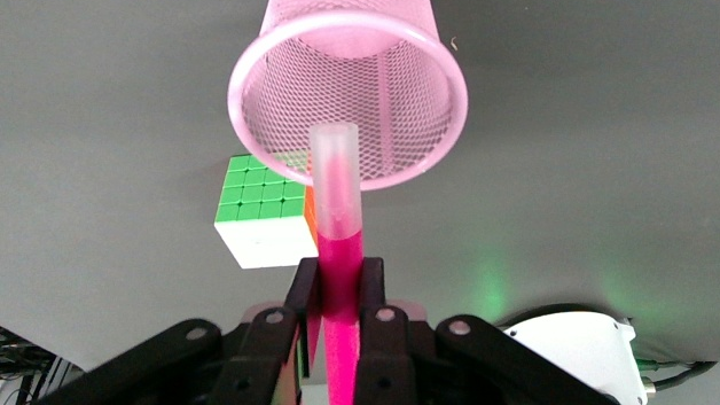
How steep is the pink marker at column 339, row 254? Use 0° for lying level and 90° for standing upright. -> 28°
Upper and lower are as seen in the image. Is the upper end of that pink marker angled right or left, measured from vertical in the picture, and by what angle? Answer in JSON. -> {"direction": "left", "degrees": 2}
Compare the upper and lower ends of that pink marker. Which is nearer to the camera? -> Upper
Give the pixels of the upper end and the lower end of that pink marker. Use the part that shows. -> column 335, row 123 and column 344, row 404
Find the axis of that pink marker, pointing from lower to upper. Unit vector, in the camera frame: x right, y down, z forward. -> [-0.02, -0.90, -0.44]
